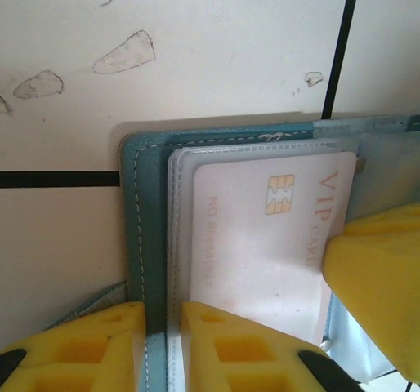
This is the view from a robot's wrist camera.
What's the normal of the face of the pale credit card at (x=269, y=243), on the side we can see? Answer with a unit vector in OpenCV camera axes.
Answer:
[0.47, 0.26, -0.84]
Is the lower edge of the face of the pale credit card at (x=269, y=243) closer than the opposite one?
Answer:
no
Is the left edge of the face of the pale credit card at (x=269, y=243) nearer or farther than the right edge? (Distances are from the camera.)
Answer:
nearer
